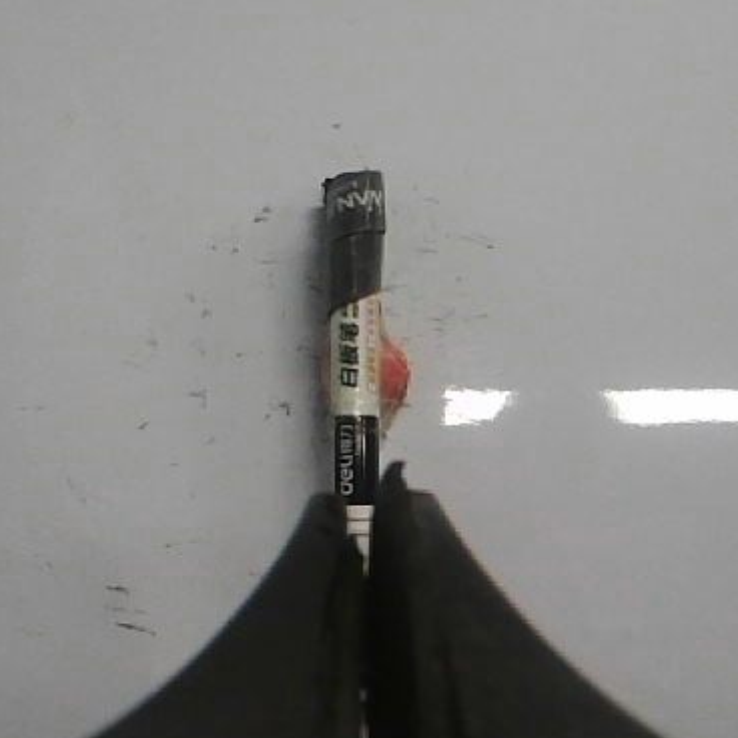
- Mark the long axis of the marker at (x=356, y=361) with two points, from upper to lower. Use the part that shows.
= (x=356, y=171) and (x=356, y=552)
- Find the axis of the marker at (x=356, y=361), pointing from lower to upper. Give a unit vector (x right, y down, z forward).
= (0.00, -1.00, -0.04)
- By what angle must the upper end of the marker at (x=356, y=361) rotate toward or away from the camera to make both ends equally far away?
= turn it away from the camera by 2 degrees
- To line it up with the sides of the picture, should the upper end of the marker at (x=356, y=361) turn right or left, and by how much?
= 0 degrees
